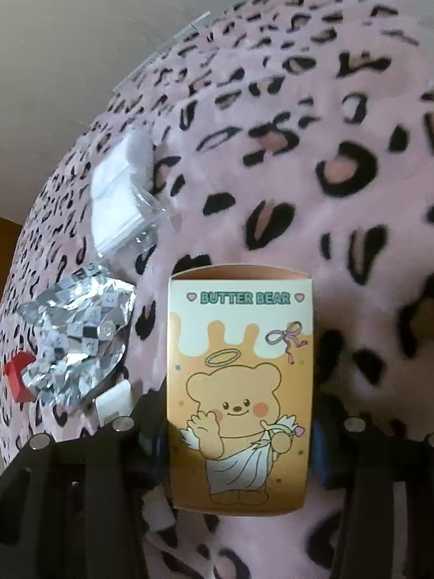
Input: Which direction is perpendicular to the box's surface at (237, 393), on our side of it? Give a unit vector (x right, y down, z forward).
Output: [-0.13, -0.24, -0.96]
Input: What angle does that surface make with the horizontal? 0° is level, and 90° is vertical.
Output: 31°.
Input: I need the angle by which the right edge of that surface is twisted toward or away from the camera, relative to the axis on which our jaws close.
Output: 4° toward.
